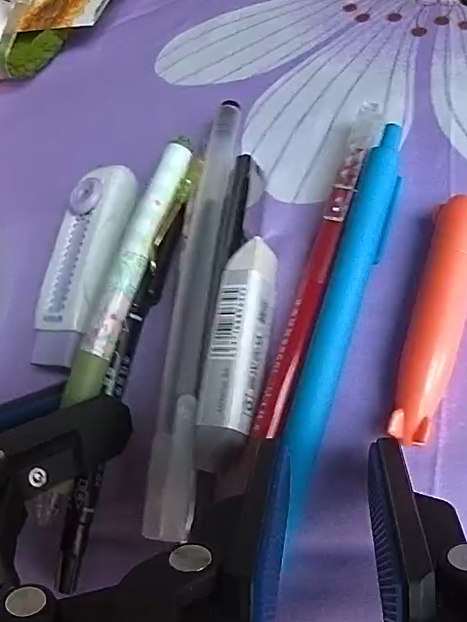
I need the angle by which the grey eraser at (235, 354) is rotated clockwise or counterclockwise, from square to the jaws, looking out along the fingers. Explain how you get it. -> Ends: upper (258, 236); lower (215, 474)
Axis, lower to upper (right, down, forward): x=0.19, y=-0.93, z=0.32
Fingers: x=0.17, y=-0.25, z=0.95
Result: CW by 9°
